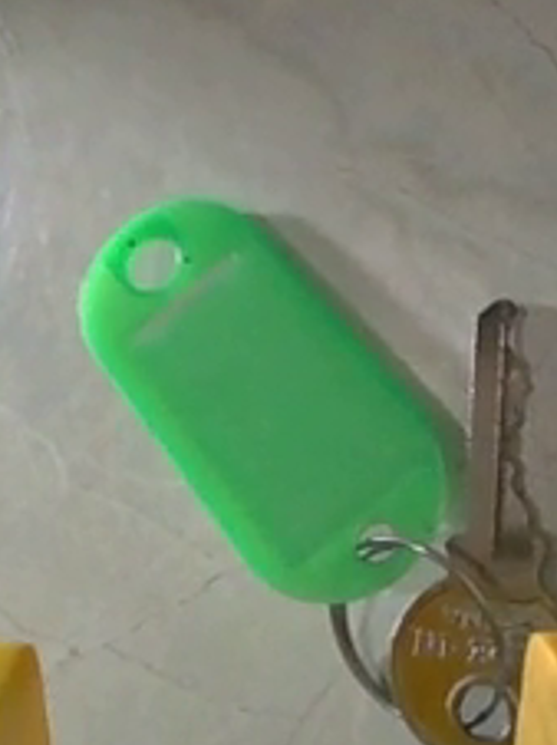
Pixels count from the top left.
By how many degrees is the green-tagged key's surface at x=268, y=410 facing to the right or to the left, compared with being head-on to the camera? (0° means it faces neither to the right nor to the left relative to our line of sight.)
left by 19 degrees

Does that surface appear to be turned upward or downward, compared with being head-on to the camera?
up

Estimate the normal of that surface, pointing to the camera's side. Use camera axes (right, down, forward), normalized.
x=-0.32, y=-0.16, z=-0.94

